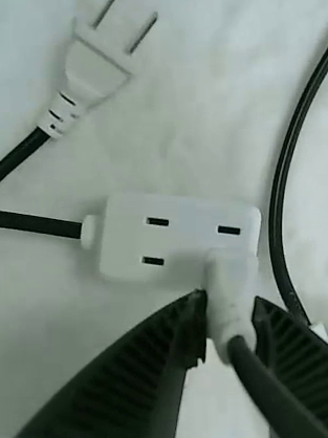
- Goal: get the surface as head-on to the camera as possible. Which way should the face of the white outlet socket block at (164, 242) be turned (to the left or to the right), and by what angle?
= turn it right by 16°
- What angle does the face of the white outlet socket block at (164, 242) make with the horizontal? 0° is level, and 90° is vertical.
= 3°
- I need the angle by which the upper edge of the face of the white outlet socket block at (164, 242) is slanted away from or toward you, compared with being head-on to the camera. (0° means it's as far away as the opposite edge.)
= toward by 3°
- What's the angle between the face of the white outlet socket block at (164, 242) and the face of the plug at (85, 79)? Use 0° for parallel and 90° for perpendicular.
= 4°
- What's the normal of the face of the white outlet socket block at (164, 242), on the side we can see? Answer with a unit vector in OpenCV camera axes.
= (-0.27, 0.00, -0.96)
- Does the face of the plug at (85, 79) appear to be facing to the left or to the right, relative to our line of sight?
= left
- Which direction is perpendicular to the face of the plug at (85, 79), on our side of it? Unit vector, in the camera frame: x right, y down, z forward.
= (-0.20, -0.02, -0.98)
